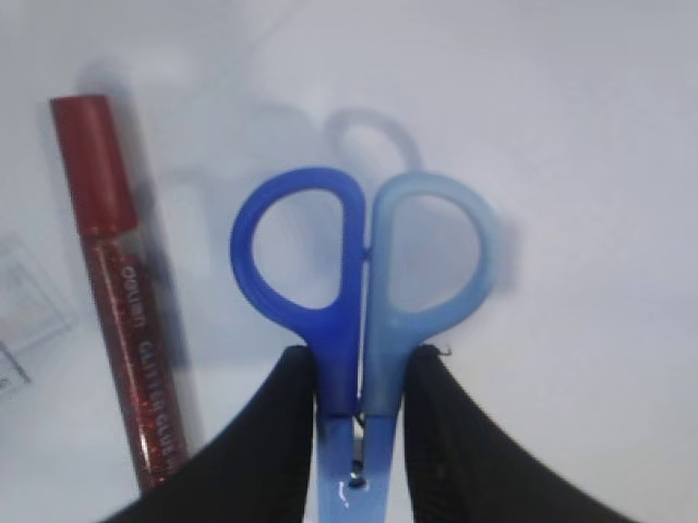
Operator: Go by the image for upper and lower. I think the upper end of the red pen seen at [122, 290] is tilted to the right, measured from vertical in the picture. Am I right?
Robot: no
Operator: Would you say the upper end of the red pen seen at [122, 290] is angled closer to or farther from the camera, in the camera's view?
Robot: closer
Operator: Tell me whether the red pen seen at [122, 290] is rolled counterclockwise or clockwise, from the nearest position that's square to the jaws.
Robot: CCW
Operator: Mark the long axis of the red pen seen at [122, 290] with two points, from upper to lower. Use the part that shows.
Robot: [76, 96] and [166, 483]
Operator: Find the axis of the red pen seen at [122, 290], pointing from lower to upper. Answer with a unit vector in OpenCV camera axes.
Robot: x=-0.15, y=-0.97, z=-0.21
